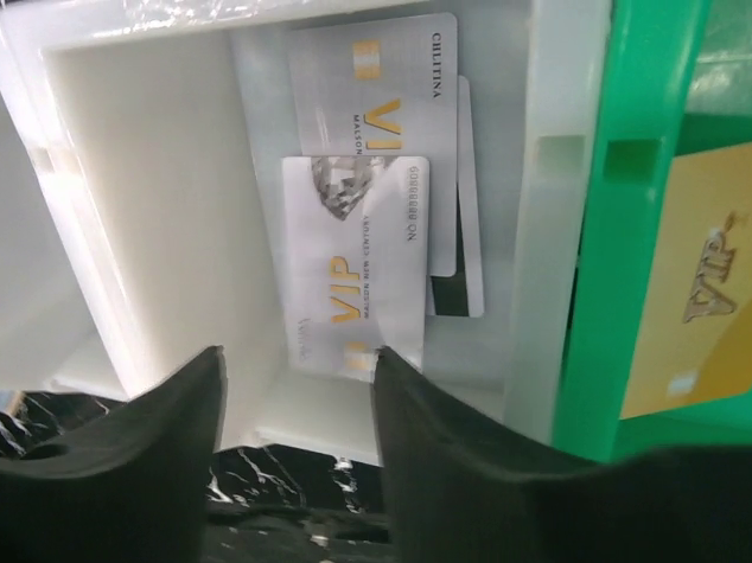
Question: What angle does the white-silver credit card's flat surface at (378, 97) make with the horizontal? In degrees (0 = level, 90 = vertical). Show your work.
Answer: Normal (right, down, forward): [-0.30, 0.49, -0.82]
Up: [-0.29, 0.51, -0.81]
Result: 1 degree

